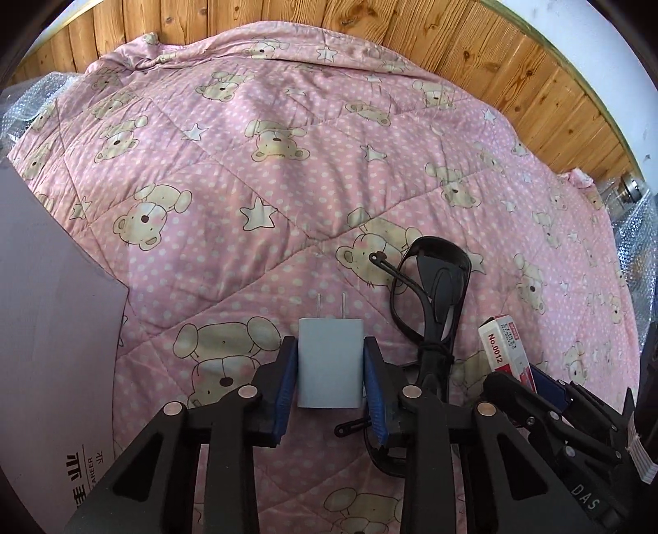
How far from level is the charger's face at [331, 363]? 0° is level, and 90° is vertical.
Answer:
13°
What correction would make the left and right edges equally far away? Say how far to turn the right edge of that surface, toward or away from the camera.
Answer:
0°
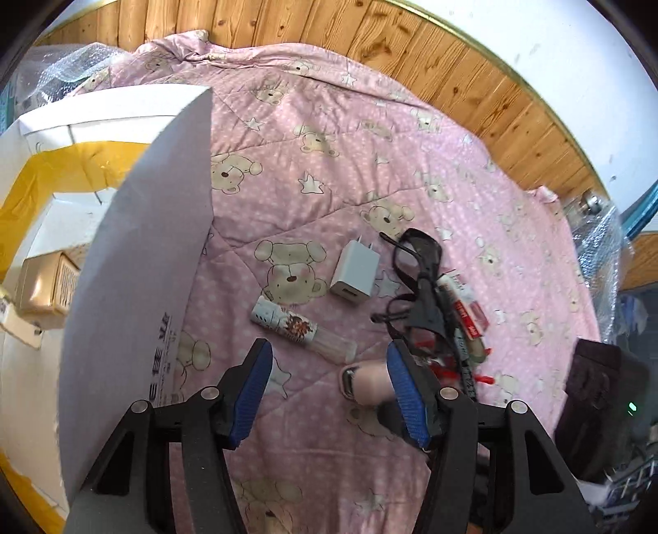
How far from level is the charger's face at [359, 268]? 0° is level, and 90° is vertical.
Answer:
4°
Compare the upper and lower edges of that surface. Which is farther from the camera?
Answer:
upper
